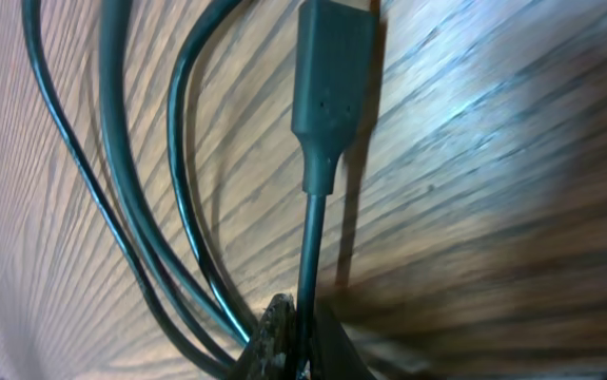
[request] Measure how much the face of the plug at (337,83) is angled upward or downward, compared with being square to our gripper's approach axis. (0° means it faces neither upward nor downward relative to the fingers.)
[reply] 8° upward
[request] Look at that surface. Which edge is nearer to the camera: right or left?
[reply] The left edge
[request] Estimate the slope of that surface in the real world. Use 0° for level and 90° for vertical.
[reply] 54°
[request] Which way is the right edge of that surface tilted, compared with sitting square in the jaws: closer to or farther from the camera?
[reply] Farther from the camera
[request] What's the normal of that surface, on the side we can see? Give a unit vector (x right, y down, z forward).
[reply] x=0.33, y=0.28, z=-0.90
